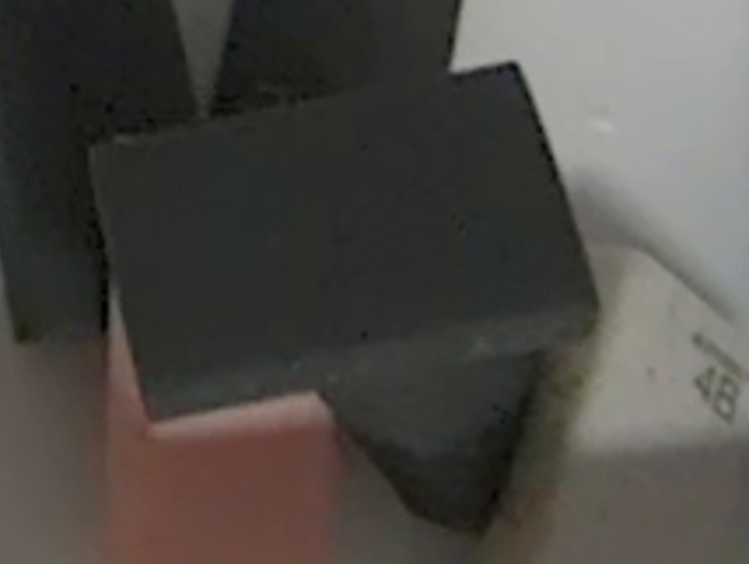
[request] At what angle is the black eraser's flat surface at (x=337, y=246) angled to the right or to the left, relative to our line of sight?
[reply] Right by 8 degrees
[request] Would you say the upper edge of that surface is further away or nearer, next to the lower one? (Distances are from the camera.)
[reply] Further away
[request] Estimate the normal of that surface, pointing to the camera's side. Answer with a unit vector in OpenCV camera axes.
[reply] (0.14, -0.24, -0.96)
